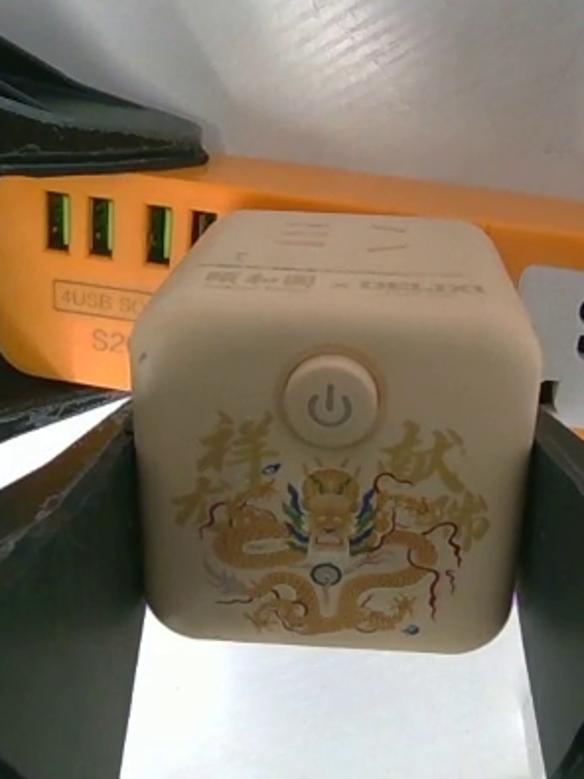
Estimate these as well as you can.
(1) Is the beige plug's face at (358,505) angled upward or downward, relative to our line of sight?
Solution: down
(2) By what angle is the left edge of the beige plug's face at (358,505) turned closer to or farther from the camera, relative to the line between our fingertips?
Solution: farther by 2°
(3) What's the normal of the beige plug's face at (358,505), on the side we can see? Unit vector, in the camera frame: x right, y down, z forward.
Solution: [-0.09, 0.38, -0.92]
